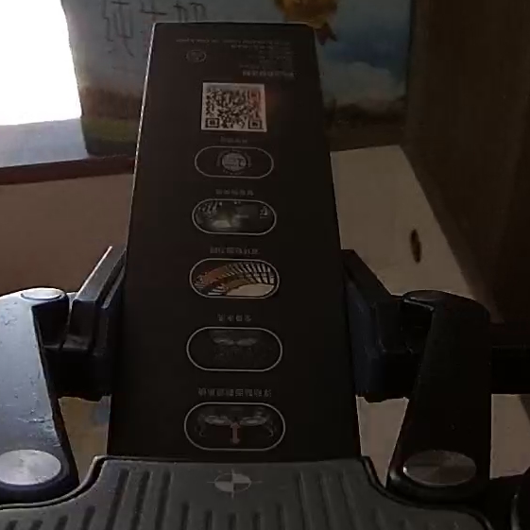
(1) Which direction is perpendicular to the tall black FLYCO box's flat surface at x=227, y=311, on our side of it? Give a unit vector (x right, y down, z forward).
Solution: (0.04, -0.62, -0.78)
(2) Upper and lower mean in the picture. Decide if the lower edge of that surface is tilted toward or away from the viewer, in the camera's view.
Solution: Toward
